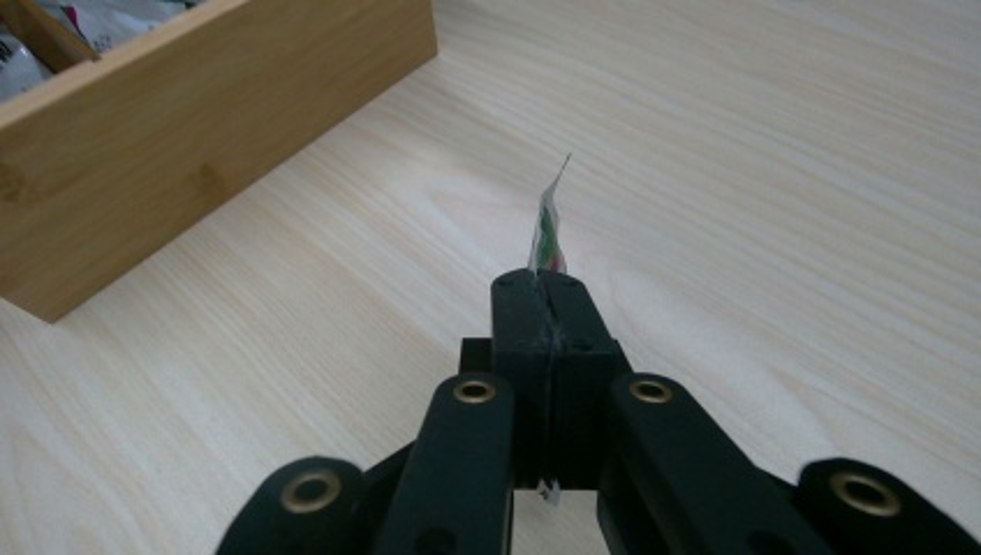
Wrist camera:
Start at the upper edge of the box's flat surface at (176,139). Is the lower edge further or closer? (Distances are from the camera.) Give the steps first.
Normal (right, down, forward): [0.76, 0.54, -0.37]
Result: further
